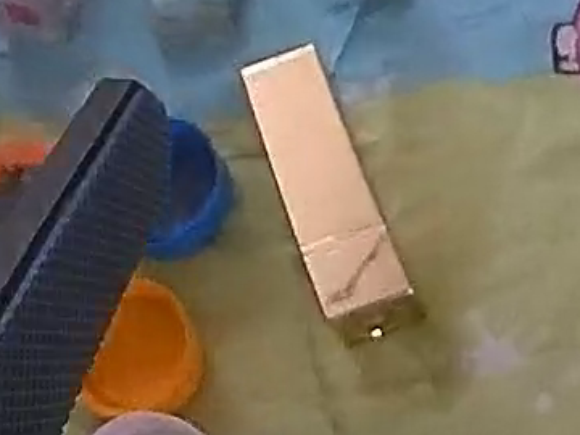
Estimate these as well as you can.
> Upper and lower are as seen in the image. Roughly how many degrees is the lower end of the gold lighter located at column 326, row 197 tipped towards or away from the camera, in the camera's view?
Towards by 26 deg
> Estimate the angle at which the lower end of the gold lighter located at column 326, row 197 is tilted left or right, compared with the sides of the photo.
Right by 22 deg
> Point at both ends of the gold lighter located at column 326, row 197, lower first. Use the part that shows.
column 384, row 335 and column 273, row 56
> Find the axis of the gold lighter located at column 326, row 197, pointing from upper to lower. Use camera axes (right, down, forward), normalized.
(0.30, 0.86, -0.41)
